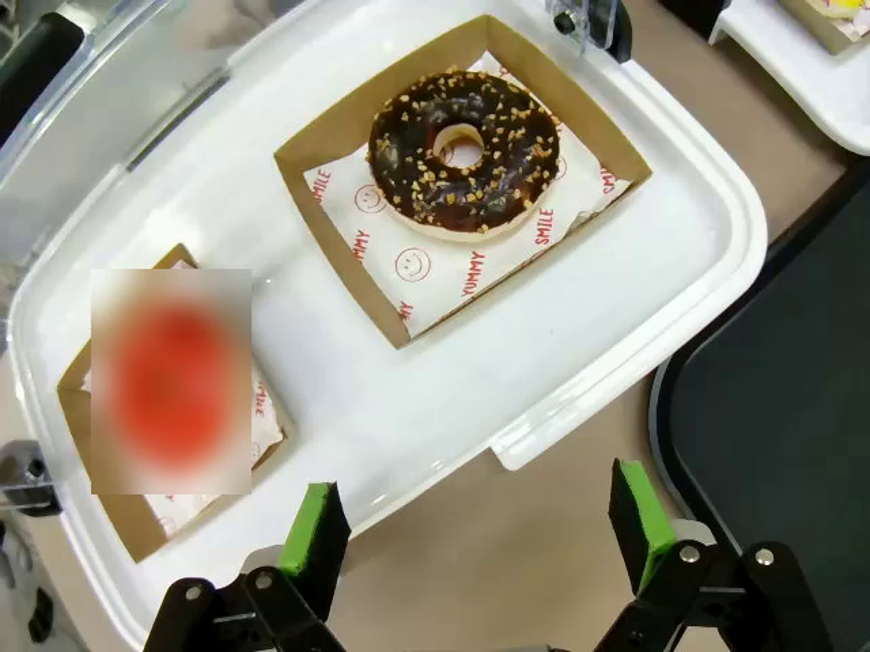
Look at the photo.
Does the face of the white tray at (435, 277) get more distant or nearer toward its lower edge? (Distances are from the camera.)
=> nearer
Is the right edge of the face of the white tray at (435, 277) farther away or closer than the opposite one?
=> closer
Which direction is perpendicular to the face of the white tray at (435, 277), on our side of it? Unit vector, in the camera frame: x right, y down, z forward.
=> [-0.20, -0.14, -0.97]
